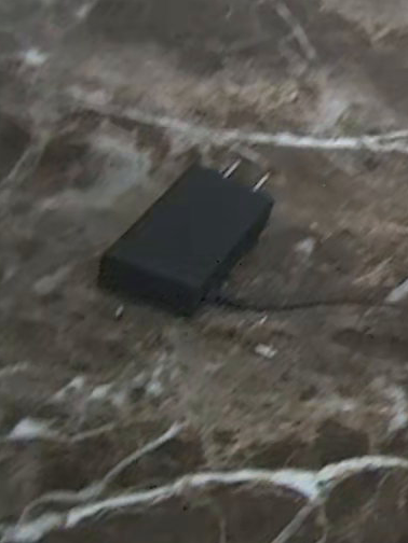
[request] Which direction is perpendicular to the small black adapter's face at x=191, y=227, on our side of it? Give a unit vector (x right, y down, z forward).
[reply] (0.11, -0.50, -0.86)
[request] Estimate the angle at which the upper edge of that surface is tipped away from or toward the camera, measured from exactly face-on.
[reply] Away from the camera by 32°.
